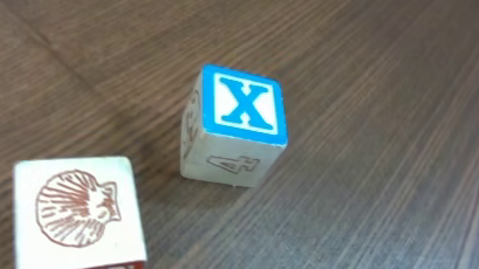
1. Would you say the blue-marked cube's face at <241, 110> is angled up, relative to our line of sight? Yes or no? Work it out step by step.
Normal (right, down, forward): x=0.36, y=-0.57, z=-0.74
Result: yes
